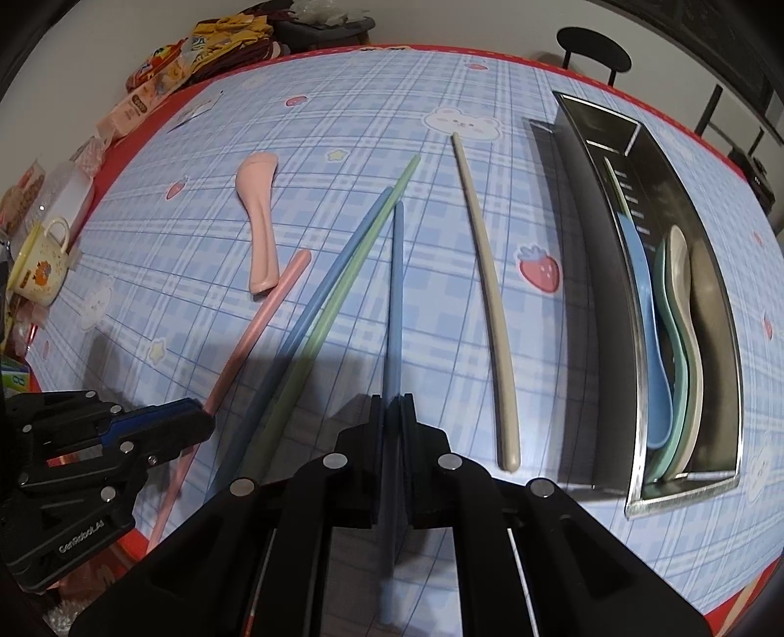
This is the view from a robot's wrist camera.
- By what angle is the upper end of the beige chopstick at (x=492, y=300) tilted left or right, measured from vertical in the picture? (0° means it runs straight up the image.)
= 9 degrees left.
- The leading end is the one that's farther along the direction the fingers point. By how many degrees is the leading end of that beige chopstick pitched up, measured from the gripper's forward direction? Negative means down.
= 54
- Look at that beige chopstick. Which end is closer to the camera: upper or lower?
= The lower end.
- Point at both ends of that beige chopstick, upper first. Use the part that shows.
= (x=453, y=133) and (x=509, y=472)
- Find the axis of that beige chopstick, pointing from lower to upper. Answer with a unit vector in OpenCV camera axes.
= [-0.02, -0.92, 0.38]
